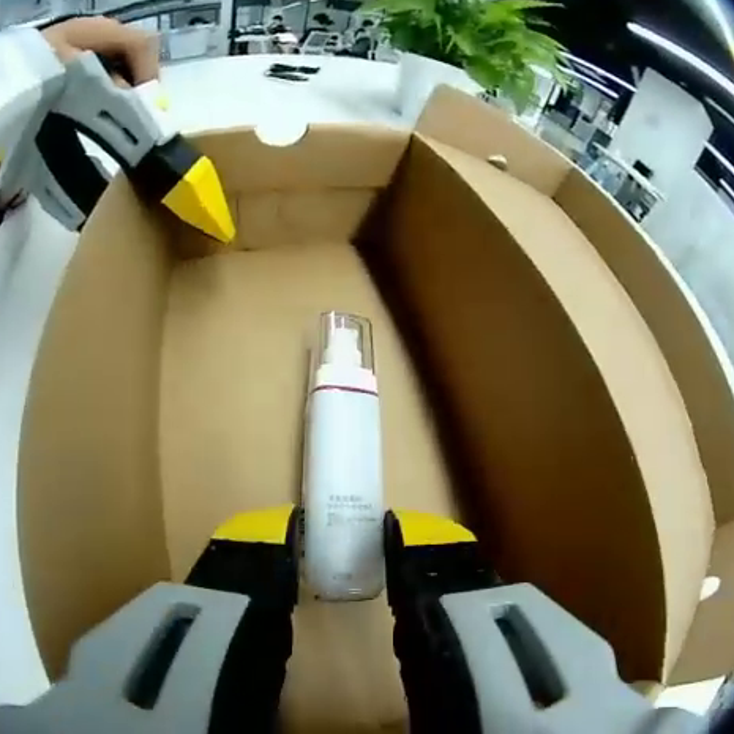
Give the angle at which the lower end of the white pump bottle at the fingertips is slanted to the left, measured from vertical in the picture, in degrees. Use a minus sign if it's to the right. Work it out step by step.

Ends: lower (343, 599); upper (341, 313)
Result: 0

